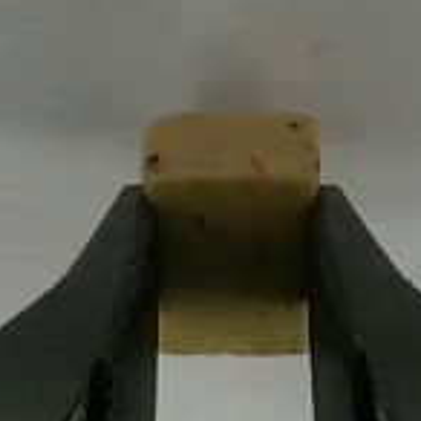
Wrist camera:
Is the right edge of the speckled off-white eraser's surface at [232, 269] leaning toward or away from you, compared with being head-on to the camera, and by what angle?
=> 2 degrees away from me
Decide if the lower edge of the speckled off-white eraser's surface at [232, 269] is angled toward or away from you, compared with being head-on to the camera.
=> Away from me
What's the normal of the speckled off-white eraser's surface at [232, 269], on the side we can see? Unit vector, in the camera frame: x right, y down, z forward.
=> [0.02, 0.51, -0.86]
